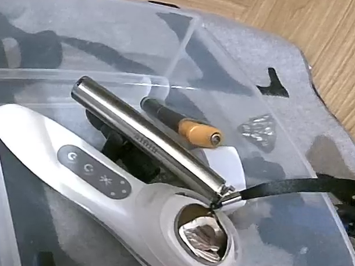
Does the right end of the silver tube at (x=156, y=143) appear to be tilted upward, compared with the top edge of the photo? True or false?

false

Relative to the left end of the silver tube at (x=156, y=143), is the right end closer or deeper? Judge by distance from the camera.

closer

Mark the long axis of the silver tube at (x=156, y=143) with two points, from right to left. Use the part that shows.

(x=233, y=205) and (x=74, y=85)

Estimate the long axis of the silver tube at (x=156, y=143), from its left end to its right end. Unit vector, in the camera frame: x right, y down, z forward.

x=0.80, y=0.57, z=-0.16

